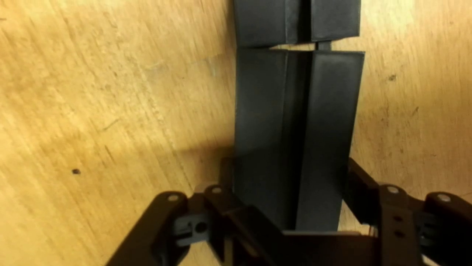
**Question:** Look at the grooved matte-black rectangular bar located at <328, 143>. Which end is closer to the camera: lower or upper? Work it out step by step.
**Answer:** Ends: upper <341, 51>; lower <315, 234>
Axis, lower to upper (right, down, forward): (0.03, -0.96, -0.29)
Result: The upper end.

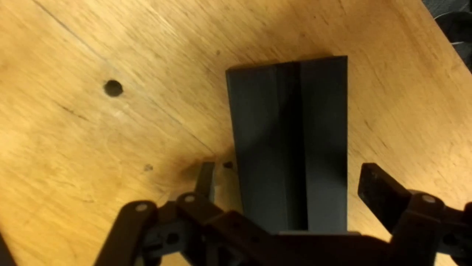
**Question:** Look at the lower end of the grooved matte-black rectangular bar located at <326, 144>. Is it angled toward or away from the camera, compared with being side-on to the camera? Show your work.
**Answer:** Ends: lower <329, 233>; upper <323, 58>
Axis, upper to lower (right, down, forward): (0.13, 0.95, 0.28)
Result: Away from the camera.

